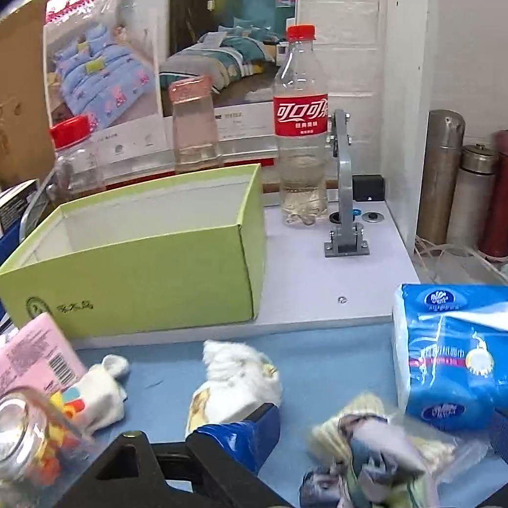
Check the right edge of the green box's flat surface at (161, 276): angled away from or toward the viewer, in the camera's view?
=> toward
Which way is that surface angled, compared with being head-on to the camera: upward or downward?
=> down
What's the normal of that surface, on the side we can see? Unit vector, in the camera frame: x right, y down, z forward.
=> (-0.09, 0.51, -0.85)
